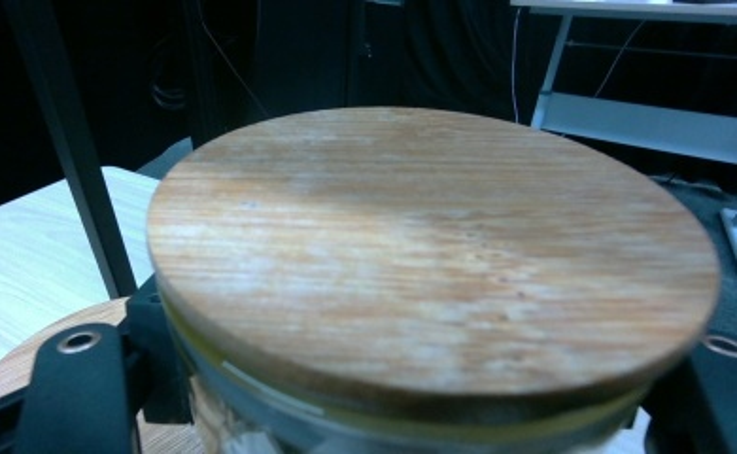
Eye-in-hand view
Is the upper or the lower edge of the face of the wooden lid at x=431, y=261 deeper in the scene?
the upper edge
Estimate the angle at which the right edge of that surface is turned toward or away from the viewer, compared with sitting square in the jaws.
1° away from the viewer
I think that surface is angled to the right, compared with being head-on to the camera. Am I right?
yes
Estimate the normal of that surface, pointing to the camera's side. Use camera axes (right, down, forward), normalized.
(0.07, -0.81, -0.58)
